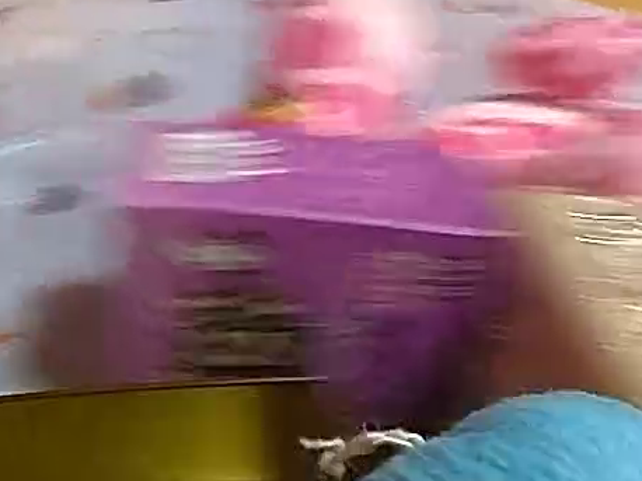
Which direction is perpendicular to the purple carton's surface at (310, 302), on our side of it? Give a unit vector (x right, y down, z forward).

[0.09, 0.46, -0.88]

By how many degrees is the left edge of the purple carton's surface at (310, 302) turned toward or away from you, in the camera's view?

6° toward me

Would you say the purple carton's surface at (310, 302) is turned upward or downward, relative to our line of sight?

downward

